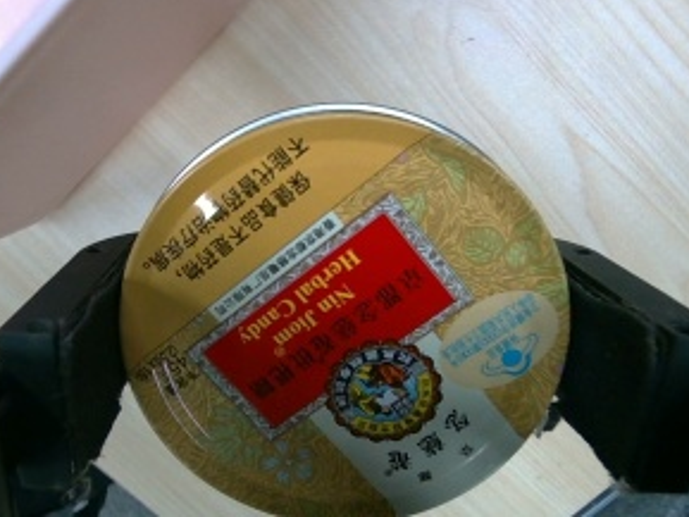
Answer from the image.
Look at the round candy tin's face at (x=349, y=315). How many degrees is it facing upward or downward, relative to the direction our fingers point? 5° upward
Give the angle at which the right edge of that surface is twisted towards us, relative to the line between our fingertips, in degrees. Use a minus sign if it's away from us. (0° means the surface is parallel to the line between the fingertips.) 3
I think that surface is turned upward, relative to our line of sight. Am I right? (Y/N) N
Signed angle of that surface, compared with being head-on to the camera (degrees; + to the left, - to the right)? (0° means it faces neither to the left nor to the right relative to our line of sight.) -5
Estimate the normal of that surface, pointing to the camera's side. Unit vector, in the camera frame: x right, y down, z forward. [0.07, 0.28, -0.96]
